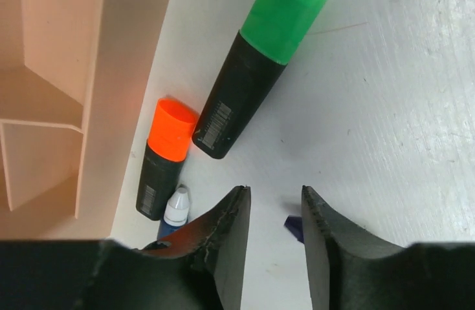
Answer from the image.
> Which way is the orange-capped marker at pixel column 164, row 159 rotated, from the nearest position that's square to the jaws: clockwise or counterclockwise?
Clockwise.
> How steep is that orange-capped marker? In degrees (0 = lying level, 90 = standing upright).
0 degrees.
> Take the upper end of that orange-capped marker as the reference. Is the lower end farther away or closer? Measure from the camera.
Farther away.
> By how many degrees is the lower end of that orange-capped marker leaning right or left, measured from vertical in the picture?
14 degrees left.
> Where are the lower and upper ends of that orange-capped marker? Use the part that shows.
column 149, row 219 and column 179, row 101
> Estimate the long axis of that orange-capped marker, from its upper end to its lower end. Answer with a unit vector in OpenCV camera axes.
x=-0.33, y=0.72, z=0.61
